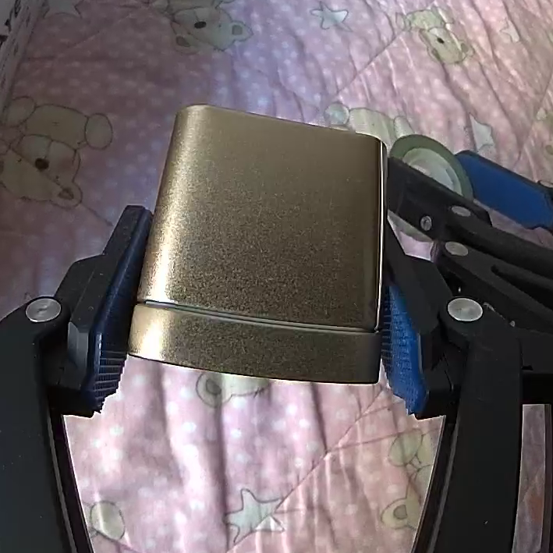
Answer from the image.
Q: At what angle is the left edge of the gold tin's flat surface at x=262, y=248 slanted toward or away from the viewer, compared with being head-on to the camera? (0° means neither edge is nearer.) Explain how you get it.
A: Normal (right, down, forward): [0.11, -0.11, -0.99]
Result: Toward the viewer by 5 degrees.
